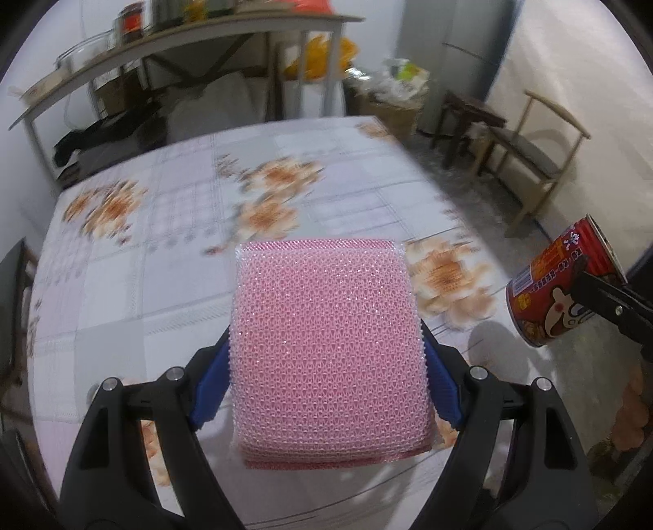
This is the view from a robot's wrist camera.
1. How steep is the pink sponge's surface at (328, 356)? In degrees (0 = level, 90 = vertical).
8°
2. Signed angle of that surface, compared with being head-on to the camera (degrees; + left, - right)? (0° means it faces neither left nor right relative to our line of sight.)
-3
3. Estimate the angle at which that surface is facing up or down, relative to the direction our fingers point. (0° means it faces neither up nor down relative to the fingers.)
up by 45°
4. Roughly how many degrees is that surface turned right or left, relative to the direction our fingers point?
right by 3°
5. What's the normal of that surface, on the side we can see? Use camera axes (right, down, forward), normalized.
(0.05, -0.48, -0.88)
